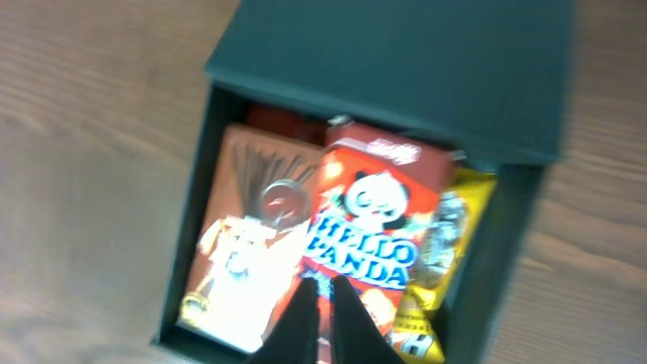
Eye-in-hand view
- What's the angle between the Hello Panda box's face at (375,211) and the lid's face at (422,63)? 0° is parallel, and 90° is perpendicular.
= 22 deg
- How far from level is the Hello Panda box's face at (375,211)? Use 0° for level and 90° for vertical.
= 5 deg
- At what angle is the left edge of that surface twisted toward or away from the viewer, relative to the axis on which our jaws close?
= away by 8 deg
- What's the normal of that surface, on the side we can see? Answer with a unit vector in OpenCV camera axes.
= (-0.13, 0.00, -0.99)
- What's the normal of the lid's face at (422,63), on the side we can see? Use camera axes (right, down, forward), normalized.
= (-0.02, -0.36, -0.93)
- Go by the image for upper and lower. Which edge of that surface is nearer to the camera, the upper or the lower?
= lower
